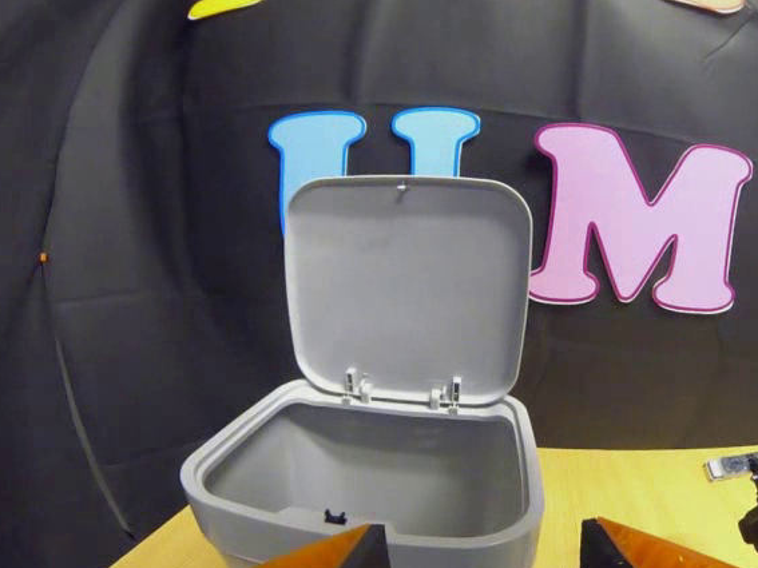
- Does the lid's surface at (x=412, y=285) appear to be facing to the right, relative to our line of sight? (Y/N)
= N
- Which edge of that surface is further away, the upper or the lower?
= the lower edge
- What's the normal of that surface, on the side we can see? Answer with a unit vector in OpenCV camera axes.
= (-0.24, 0.23, -0.94)
